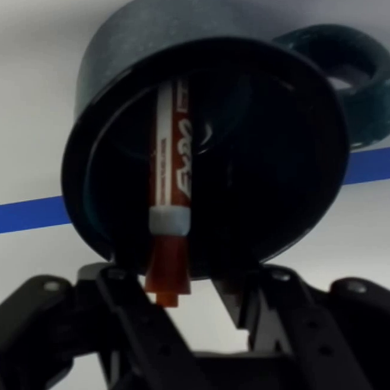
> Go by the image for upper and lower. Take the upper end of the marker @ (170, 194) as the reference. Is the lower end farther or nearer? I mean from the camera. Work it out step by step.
Ends: lower (168, 307); upper (173, 79)
Axis, upper to lower (right, down, forward): (-0.01, 0.99, -0.13)
Result: Nearer.
